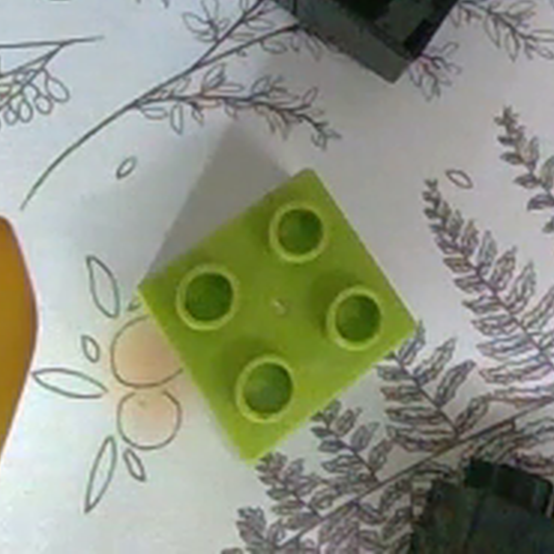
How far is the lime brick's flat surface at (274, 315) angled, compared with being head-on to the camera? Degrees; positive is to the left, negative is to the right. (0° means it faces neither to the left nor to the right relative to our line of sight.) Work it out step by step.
Normal (right, down, forward): x=0.07, y=-0.06, z=-1.00
Result: -4

